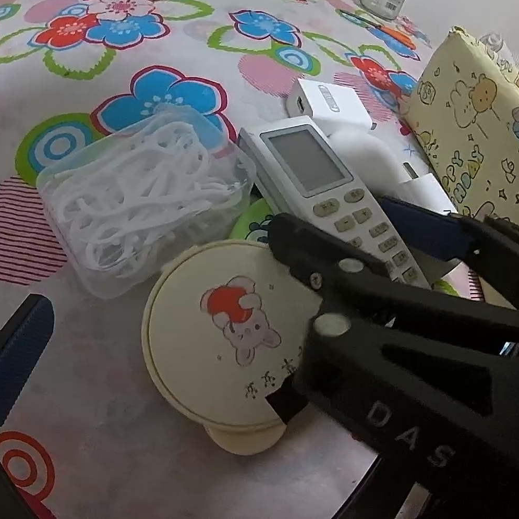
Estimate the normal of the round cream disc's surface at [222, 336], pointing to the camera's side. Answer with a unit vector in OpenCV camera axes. [0.21, -0.43, -0.88]
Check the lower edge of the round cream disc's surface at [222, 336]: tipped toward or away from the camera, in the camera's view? toward
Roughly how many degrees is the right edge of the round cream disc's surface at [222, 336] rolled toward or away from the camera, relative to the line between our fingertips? 0 deg
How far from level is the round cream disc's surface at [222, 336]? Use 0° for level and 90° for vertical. 5 deg
